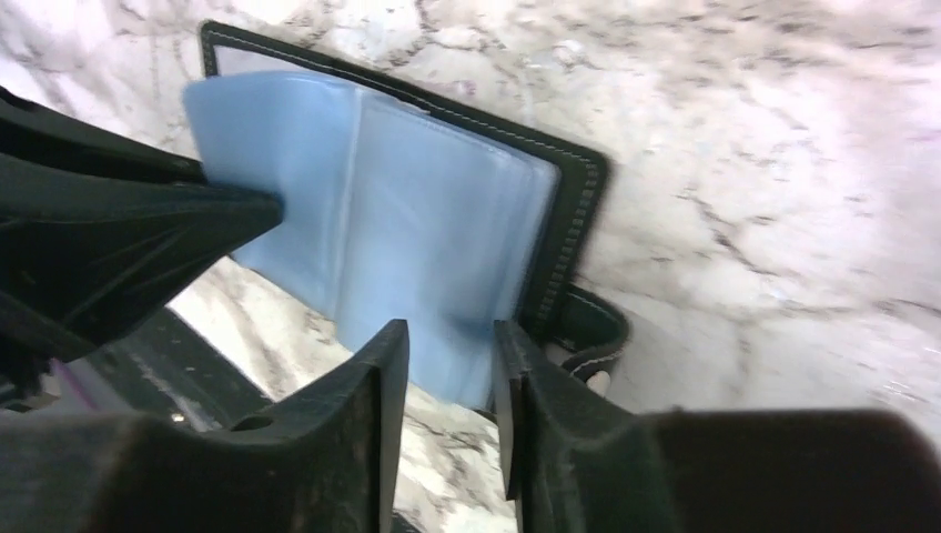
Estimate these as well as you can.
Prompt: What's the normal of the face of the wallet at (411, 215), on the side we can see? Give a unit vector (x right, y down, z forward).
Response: (-0.50, 0.29, -0.81)

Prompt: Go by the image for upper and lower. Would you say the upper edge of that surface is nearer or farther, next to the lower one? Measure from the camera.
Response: nearer

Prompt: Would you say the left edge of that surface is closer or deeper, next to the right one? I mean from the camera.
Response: deeper

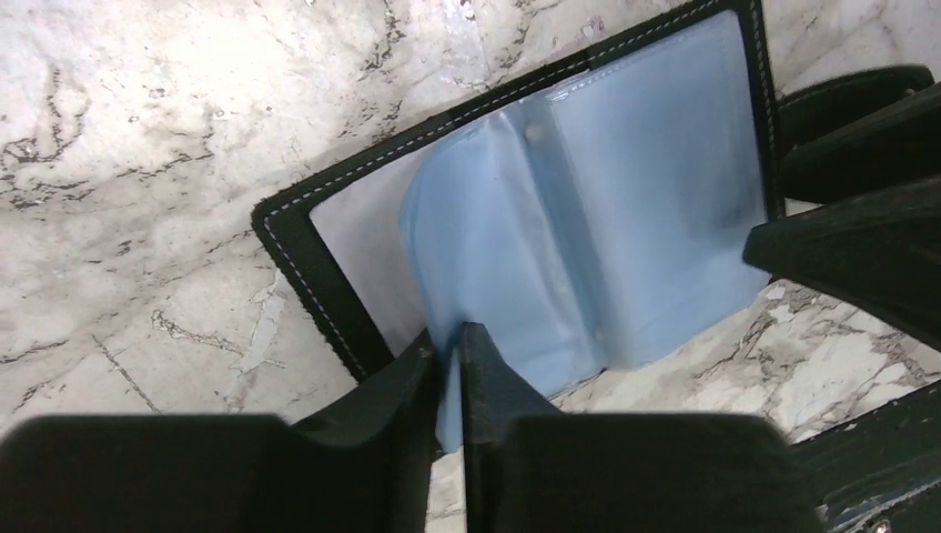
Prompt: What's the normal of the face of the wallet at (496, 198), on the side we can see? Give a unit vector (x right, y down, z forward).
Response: (0.19, 0.33, -0.93)

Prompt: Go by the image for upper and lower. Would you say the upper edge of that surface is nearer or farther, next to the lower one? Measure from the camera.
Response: nearer

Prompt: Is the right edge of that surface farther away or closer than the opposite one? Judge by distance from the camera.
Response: farther away

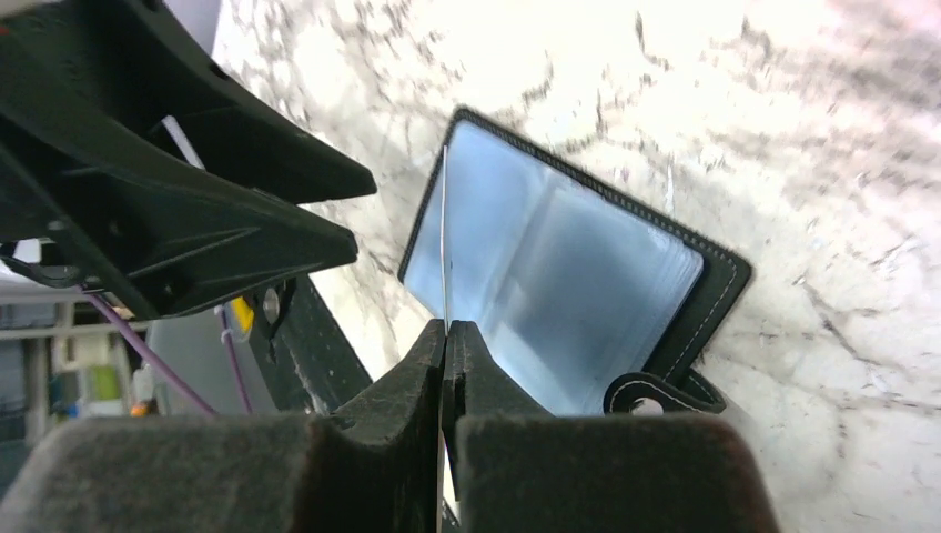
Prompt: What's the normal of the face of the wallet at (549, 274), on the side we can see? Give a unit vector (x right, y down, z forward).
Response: (-0.74, -0.01, -0.67)

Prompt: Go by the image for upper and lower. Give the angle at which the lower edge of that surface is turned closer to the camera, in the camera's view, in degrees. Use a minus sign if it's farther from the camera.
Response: 0

